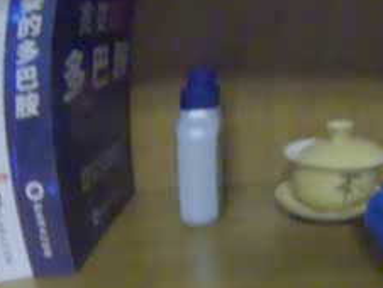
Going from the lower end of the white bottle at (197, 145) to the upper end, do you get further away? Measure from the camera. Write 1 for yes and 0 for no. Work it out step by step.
Ends: upper (199, 66); lower (201, 225)
Axis, lower to upper (right, down, forward): x=-0.07, y=-0.98, z=-0.18
Result: 0
